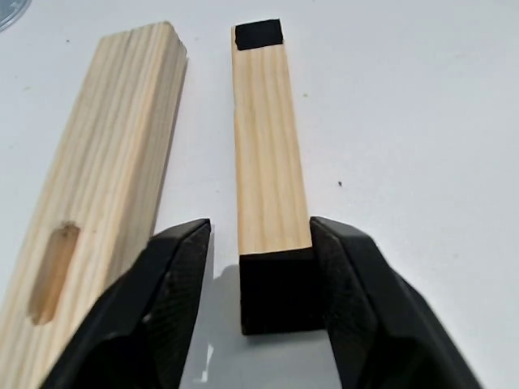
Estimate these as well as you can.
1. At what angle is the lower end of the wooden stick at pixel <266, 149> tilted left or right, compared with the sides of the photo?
right by 4°
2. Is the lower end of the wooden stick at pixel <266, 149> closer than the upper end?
yes
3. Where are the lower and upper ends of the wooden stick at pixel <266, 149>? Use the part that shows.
<274, 252> and <256, 22>
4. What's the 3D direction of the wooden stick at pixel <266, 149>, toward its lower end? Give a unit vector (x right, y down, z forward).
x=0.06, y=0.93, z=-0.36
